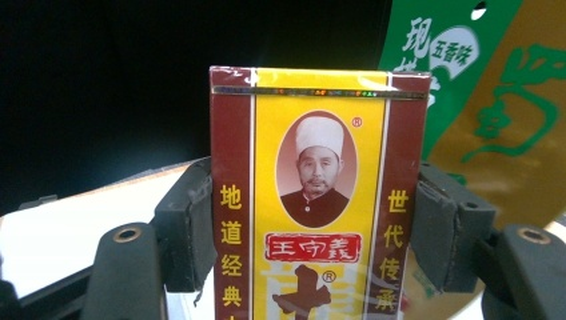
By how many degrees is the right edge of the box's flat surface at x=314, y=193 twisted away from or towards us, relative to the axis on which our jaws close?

Towards by 1°.

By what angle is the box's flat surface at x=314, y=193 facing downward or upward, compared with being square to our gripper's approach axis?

Up by 7°.

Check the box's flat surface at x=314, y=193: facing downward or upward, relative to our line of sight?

Down.

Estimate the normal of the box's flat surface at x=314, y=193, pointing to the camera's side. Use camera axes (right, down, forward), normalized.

x=0.00, y=0.19, z=-0.98

